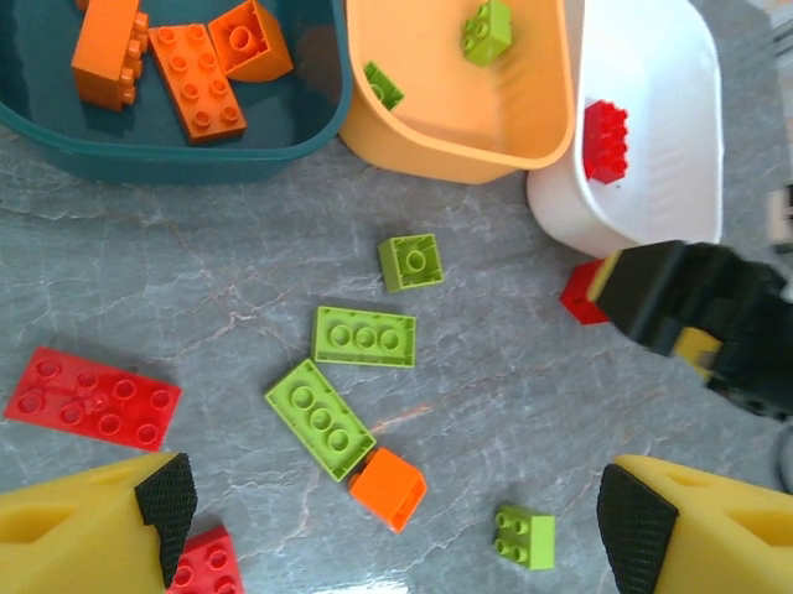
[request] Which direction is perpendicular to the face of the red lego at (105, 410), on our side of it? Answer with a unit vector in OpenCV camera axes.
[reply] x=0.47, y=-0.12, z=-0.87
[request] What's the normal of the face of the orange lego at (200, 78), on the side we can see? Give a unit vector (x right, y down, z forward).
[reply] x=0.45, y=-0.12, z=-0.88
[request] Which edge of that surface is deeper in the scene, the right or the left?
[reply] the right edge
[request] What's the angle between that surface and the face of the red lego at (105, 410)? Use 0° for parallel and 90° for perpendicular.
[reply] 1 deg
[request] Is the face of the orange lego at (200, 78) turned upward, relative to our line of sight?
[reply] yes
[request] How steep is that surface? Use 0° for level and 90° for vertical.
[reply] 2 deg
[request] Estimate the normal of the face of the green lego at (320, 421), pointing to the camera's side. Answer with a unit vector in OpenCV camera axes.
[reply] x=0.46, y=-0.16, z=-0.87
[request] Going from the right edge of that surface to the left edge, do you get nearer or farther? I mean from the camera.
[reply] nearer
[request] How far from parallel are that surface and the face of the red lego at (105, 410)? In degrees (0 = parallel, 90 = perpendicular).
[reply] 2 deg
